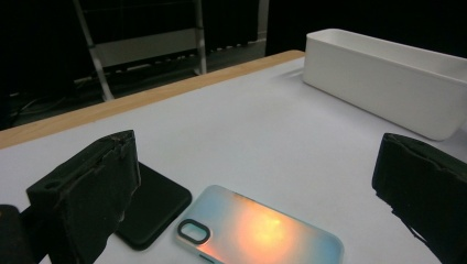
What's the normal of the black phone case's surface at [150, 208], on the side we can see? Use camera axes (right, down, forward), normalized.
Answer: x=0.01, y=-0.80, z=-0.61
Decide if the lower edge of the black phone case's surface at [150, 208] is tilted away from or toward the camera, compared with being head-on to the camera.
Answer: toward
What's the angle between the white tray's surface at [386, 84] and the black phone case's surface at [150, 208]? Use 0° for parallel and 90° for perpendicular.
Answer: 86 degrees
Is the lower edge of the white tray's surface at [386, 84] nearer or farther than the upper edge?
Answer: farther
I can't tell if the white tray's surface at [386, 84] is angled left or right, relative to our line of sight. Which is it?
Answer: left
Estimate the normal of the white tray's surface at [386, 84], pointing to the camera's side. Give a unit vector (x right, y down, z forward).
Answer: x=-0.81, y=0.41, z=-0.43
